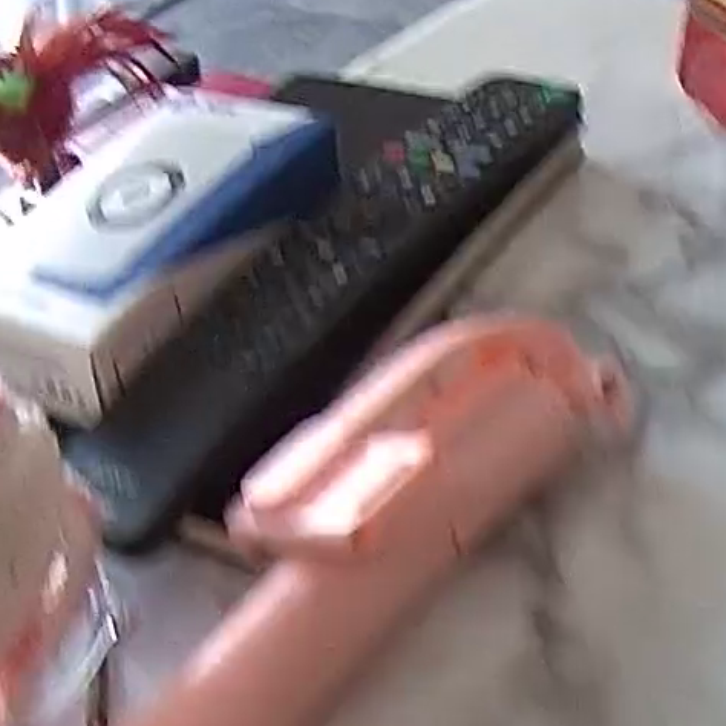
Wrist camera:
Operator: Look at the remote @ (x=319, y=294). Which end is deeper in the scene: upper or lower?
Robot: upper
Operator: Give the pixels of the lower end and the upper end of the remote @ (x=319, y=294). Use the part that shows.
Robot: (x=112, y=549) and (x=559, y=70)
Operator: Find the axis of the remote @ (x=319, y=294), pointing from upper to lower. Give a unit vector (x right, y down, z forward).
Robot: [-0.53, 0.60, -0.60]
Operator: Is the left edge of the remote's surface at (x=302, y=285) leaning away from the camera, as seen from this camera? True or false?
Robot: true
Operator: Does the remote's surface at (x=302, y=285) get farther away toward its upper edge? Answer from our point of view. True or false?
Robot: true
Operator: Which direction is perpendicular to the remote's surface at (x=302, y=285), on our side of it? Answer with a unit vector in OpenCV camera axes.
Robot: [-0.16, -0.77, -0.62]
